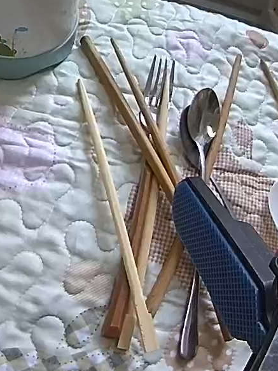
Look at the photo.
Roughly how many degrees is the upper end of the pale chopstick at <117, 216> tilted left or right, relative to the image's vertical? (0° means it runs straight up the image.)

15° left.

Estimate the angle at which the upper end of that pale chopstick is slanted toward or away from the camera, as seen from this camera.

20° away.

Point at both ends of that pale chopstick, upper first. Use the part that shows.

<78, 79> and <150, 352>

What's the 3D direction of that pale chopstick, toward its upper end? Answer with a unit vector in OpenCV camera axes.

(-0.29, -0.89, 0.35)

